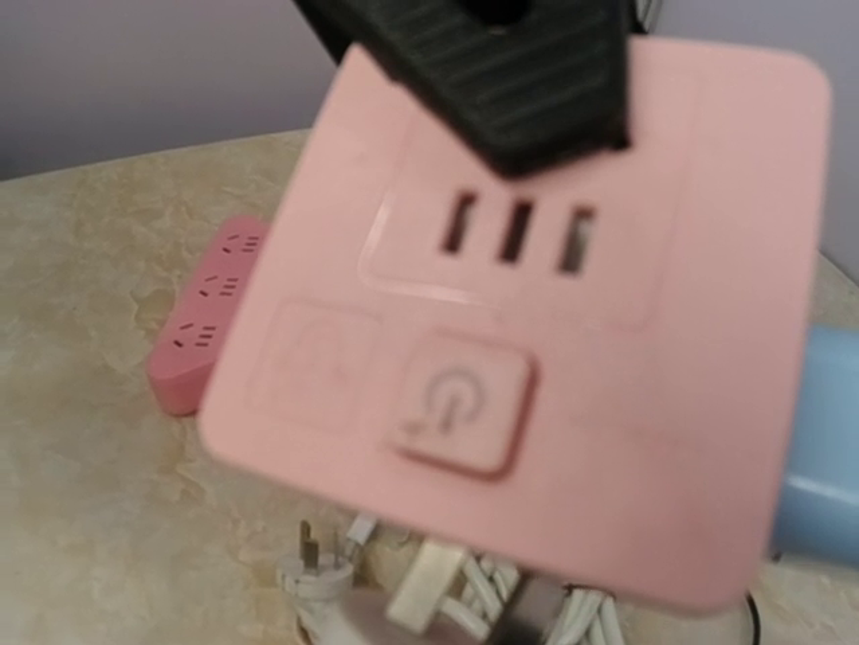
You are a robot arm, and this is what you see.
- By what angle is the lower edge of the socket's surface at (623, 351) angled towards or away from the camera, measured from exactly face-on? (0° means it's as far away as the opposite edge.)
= Towards the camera by 16 degrees.
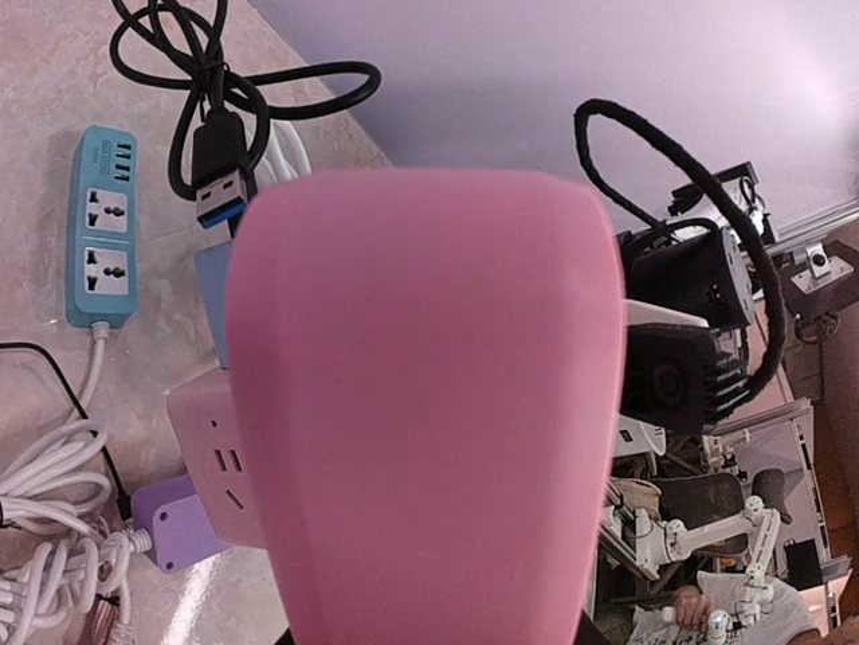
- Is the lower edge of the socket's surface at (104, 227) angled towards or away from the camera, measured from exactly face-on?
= Towards the camera.
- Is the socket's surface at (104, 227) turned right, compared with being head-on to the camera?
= Yes.
